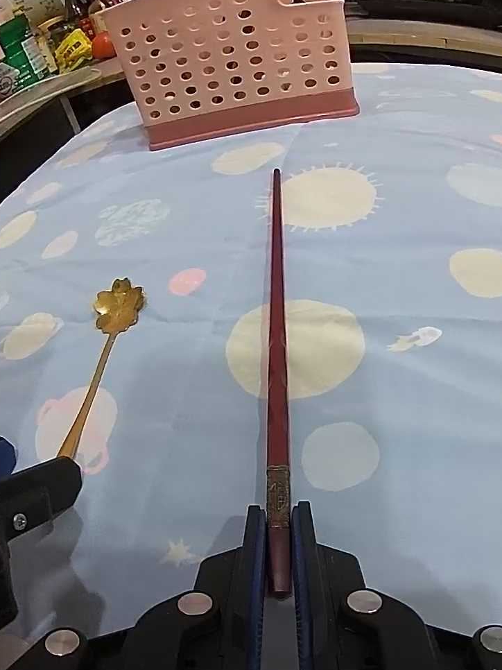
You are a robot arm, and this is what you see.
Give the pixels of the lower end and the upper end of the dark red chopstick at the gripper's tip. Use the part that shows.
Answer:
(279,597) and (276,169)
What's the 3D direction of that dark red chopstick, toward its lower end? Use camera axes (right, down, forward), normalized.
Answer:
(-0.03, 0.72, -0.69)
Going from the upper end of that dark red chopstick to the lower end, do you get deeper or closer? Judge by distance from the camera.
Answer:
closer
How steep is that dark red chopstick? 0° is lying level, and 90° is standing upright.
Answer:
2 degrees
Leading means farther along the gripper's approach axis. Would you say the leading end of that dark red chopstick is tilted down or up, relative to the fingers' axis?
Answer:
up
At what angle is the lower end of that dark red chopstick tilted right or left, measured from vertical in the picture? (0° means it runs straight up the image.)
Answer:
0 degrees
